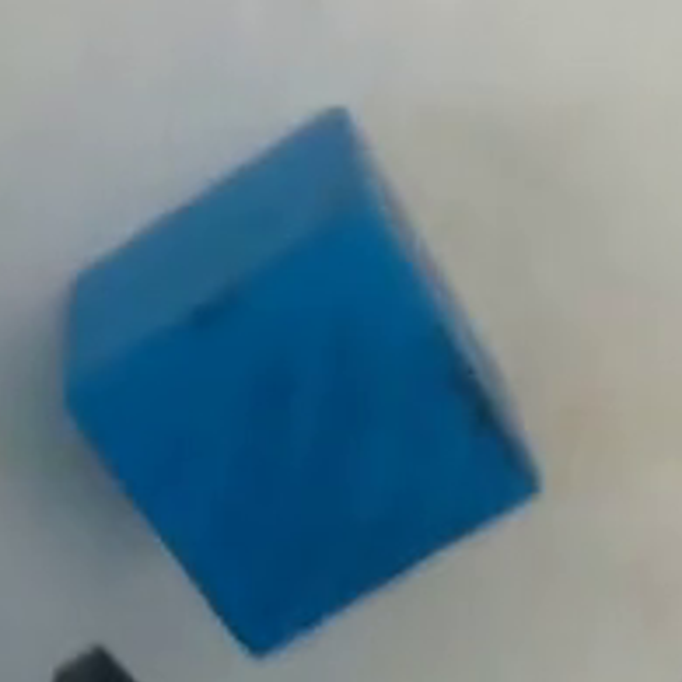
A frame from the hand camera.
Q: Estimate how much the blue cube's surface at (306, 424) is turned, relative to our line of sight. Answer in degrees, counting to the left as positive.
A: -3
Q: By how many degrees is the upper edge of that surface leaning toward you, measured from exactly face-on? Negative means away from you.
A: 23
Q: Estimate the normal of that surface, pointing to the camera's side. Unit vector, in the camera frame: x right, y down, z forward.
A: [0.06, 0.36, -0.93]
